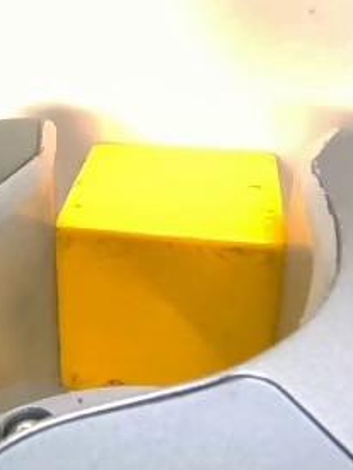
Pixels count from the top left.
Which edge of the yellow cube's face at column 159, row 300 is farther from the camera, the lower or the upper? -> the lower edge
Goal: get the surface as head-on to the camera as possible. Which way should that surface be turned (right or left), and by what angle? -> turn it 7° right
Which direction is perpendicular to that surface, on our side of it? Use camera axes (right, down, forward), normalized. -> [-0.08, 0.44, -0.90]
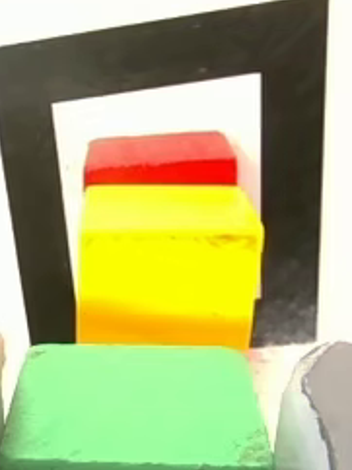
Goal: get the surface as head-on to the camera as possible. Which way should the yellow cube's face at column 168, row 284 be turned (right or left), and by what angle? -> turn it 3° left
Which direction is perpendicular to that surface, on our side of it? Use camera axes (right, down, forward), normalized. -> [0.06, 0.27, -0.96]
